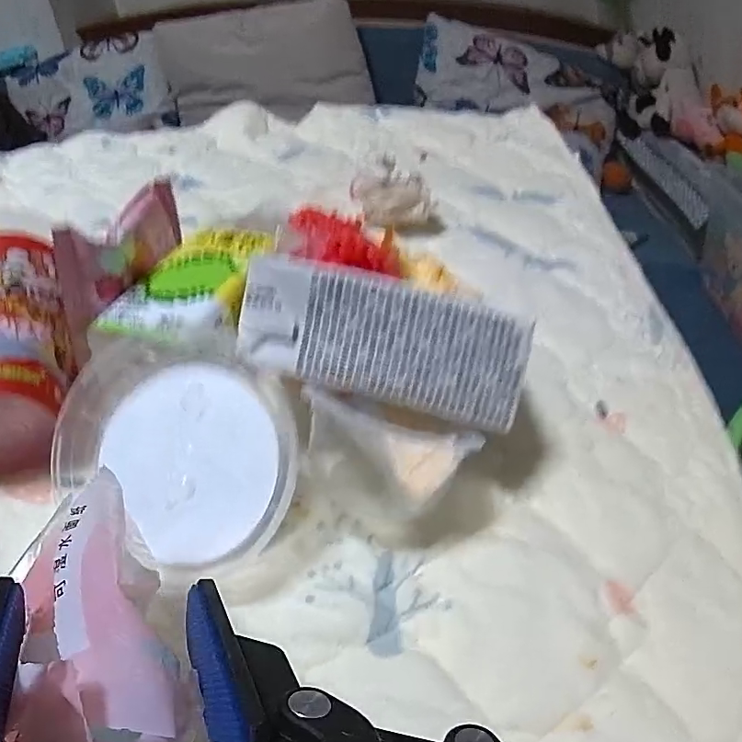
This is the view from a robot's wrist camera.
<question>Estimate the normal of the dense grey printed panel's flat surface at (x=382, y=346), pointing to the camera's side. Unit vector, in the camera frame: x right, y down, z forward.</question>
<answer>x=-0.02, y=0.11, z=-0.99</answer>
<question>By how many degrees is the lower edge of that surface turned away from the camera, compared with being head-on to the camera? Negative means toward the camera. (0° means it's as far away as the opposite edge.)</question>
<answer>4</answer>
